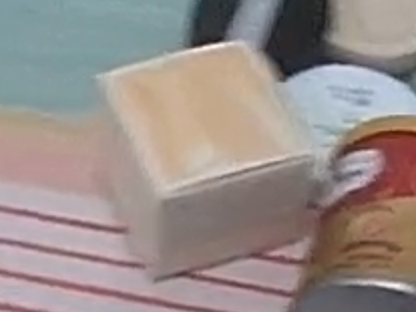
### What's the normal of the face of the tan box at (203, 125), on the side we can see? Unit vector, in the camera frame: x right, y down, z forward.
x=0.06, y=-0.63, z=-0.78

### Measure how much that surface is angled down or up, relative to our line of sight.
Up by 40°

